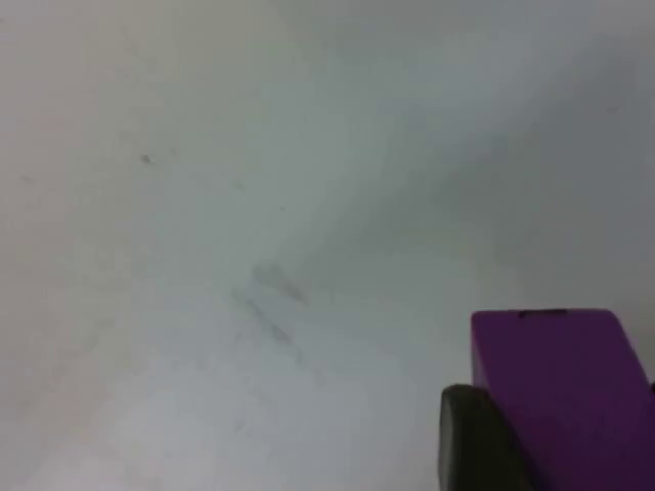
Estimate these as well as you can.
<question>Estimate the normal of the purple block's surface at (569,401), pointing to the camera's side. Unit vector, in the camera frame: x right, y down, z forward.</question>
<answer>(-0.01, -0.76, -0.65)</answer>
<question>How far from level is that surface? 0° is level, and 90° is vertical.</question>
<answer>55°.</answer>
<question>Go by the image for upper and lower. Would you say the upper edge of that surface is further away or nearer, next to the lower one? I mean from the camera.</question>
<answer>Further away.</answer>
